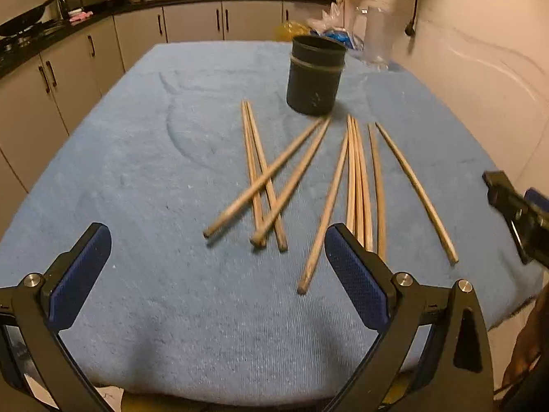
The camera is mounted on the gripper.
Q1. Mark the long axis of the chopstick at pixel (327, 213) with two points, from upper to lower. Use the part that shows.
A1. (347, 129) and (298, 294)

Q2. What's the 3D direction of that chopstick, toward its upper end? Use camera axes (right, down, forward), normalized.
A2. (0.35, -0.68, 0.64)

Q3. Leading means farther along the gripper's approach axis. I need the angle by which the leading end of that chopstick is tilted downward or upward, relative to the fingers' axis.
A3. Upward by 24 deg.

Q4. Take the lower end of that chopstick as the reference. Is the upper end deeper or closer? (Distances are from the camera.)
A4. Deeper.

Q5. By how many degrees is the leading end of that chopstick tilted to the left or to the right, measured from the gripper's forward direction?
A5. To the right by 32 deg.

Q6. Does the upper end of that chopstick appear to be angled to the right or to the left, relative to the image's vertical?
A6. To the right.

